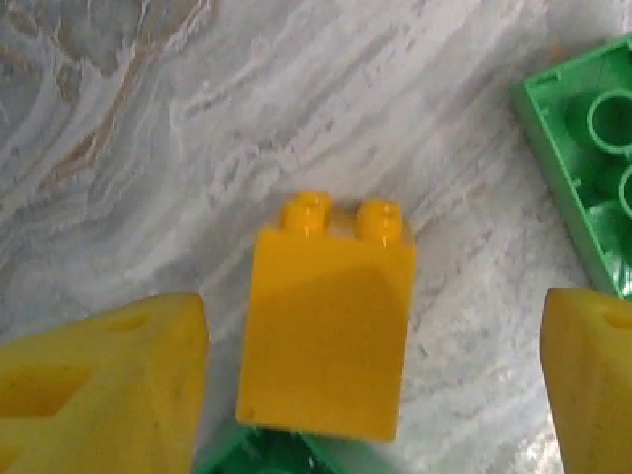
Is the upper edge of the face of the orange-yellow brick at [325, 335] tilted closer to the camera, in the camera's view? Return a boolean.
True

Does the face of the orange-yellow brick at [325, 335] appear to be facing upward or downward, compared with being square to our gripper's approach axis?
Upward

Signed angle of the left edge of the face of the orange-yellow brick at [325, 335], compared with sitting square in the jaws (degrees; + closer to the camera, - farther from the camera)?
-2

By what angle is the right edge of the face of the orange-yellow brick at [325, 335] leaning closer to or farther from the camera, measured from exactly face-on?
6 degrees closer to the camera

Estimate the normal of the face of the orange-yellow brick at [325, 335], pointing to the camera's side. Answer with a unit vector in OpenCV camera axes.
(-0.12, 0.15, -0.98)

